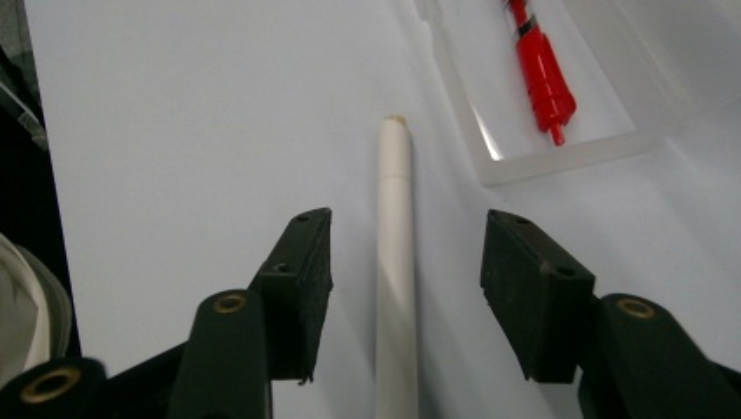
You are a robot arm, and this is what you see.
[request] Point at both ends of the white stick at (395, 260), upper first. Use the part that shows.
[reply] (395, 116) and (394, 418)
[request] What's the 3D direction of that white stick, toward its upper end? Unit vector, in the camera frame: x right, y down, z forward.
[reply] x=0.03, y=-0.92, z=0.39
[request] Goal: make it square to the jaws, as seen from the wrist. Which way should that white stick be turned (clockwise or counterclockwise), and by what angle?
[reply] turn it 2° counterclockwise
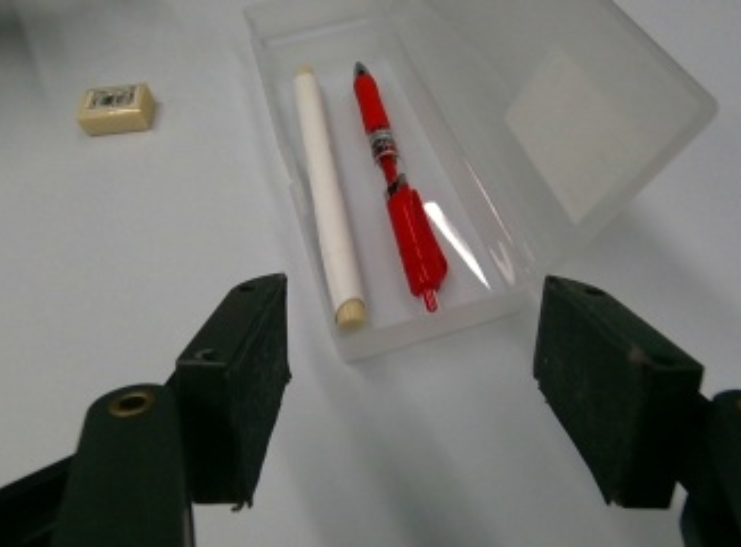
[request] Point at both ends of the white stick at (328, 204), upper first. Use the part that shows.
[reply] (303, 69) and (352, 329)
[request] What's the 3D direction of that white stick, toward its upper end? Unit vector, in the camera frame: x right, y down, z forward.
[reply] x=-0.19, y=-0.83, z=0.53
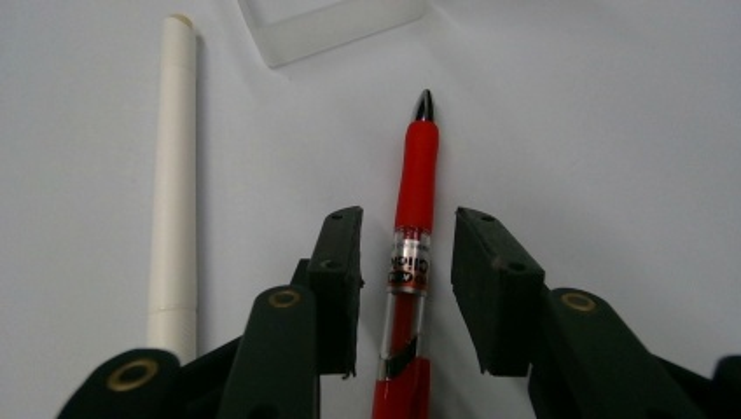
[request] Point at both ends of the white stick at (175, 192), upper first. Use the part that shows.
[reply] (181, 16) and (171, 364)
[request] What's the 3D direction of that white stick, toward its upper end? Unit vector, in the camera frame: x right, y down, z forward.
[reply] x=-0.16, y=-0.92, z=0.36
